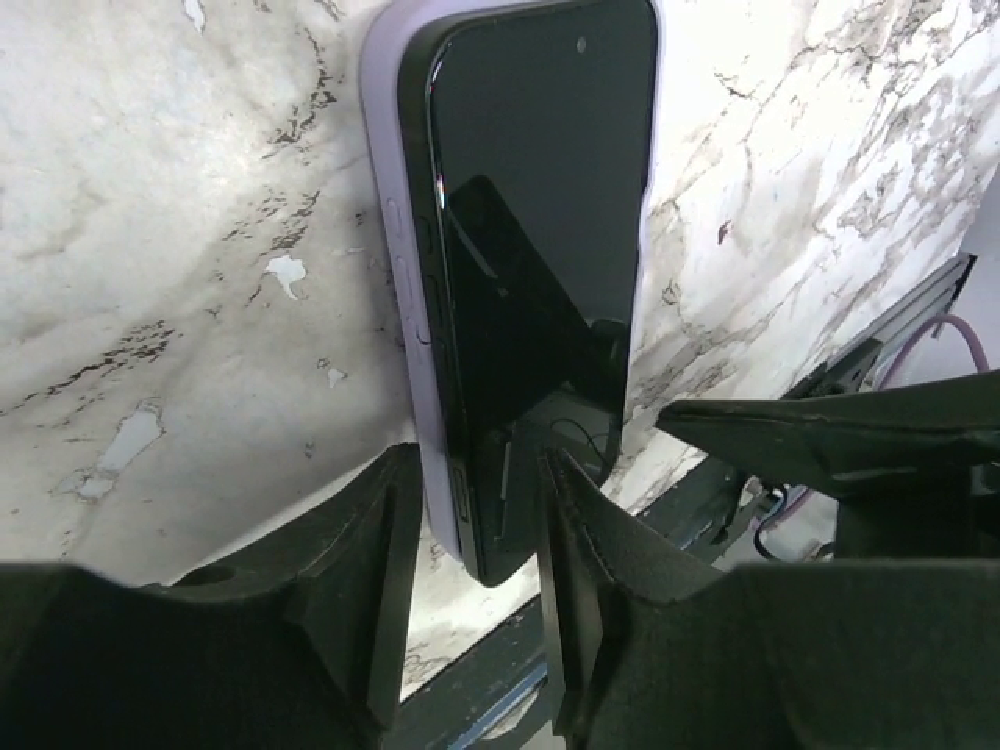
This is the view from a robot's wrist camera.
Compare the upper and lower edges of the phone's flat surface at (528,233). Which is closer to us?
Upper.

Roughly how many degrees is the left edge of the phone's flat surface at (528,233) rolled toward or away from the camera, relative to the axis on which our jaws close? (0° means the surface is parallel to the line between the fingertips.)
Toward by 44°.

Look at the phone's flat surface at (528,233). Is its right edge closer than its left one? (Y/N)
N

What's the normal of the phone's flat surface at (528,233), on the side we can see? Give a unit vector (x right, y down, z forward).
(0.69, 0.39, -0.60)

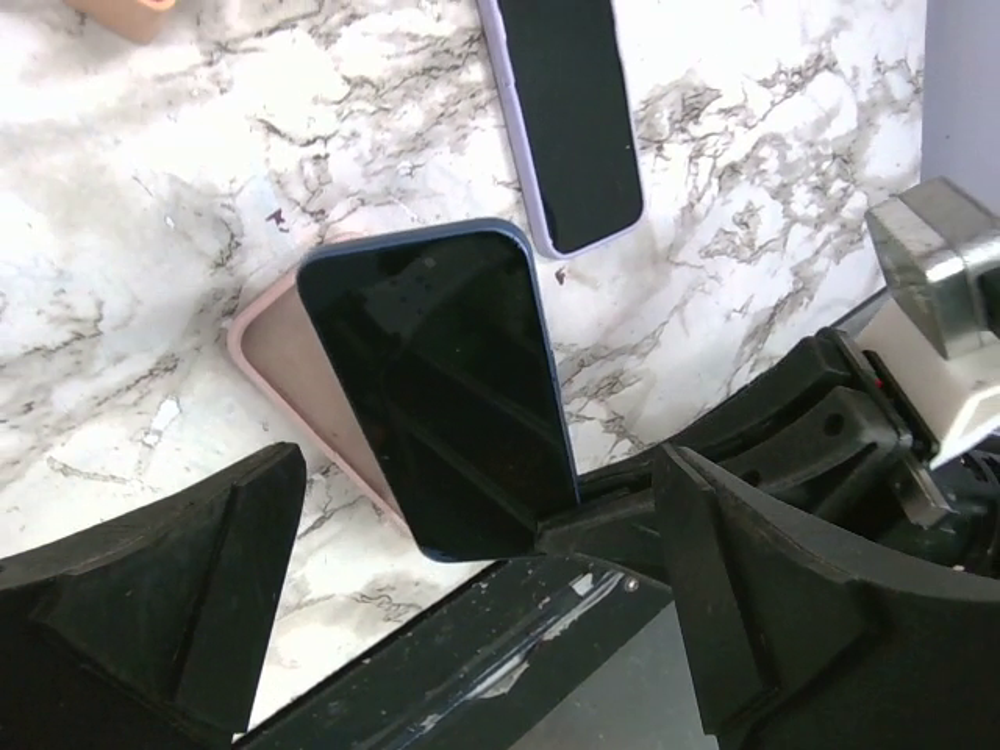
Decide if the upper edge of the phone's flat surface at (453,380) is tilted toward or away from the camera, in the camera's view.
Toward.

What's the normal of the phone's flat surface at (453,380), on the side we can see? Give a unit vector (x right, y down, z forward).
(-0.02, 0.58, -0.82)

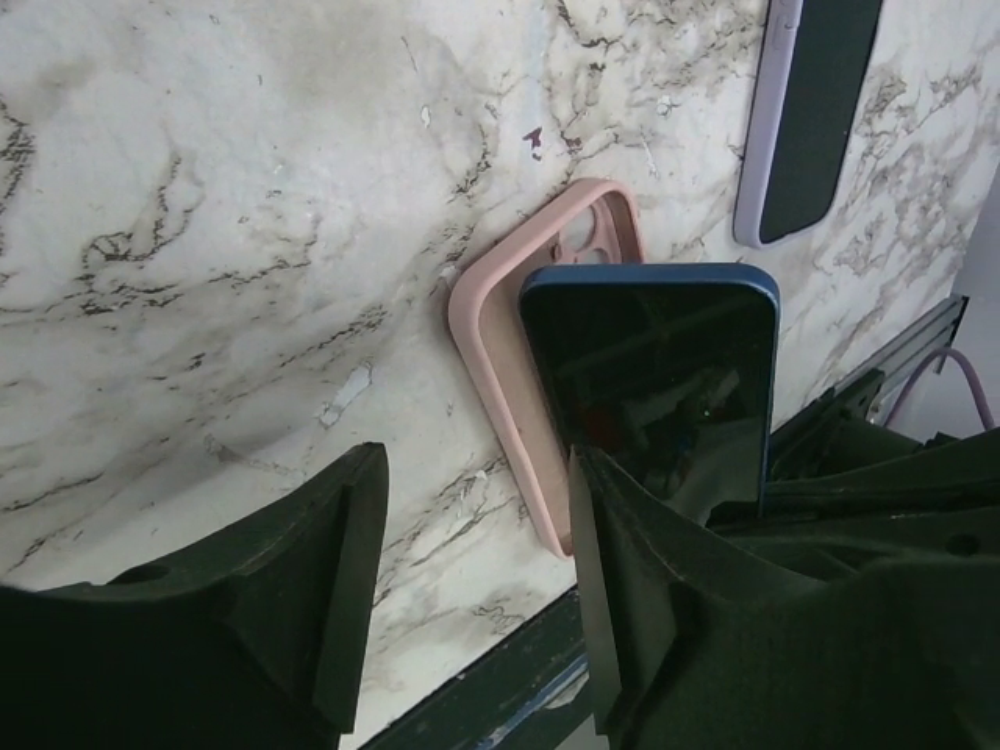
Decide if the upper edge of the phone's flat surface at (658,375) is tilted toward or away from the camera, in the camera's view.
Toward.

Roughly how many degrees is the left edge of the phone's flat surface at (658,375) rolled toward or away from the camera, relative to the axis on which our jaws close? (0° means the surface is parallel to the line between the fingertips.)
Away by 16°.

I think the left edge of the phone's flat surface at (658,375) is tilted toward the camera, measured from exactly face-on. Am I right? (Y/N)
N

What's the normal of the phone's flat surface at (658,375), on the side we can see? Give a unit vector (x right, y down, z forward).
(-0.28, 0.72, -0.63)

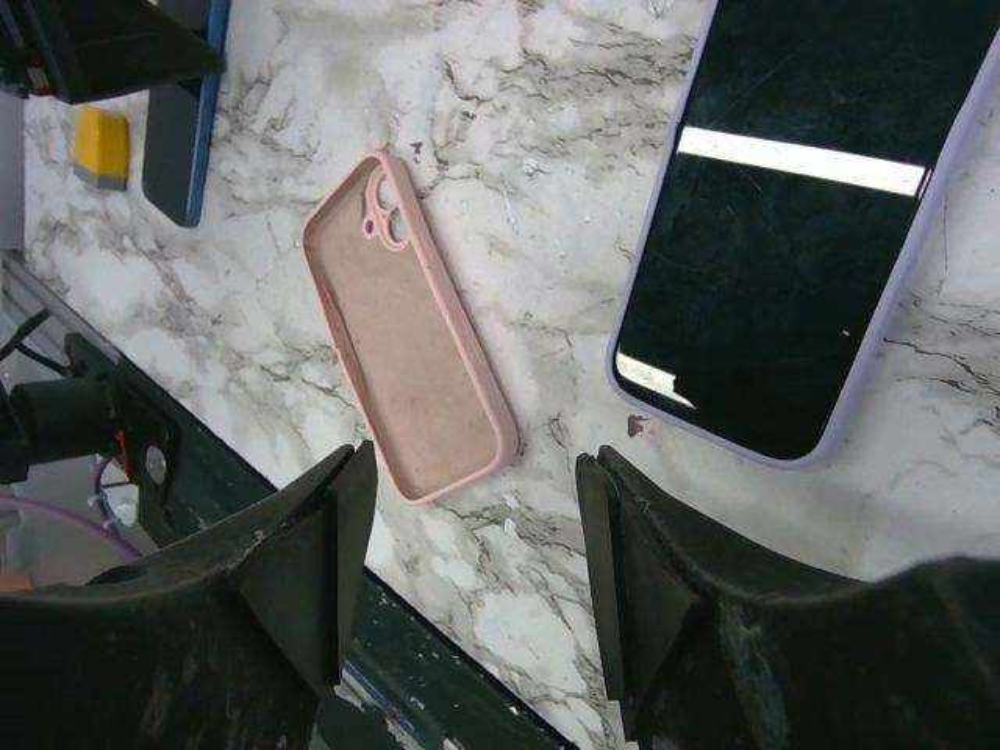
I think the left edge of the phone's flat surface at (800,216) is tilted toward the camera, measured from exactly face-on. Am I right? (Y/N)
N

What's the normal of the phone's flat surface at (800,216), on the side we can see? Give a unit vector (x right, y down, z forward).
(-0.63, 0.10, -0.77)

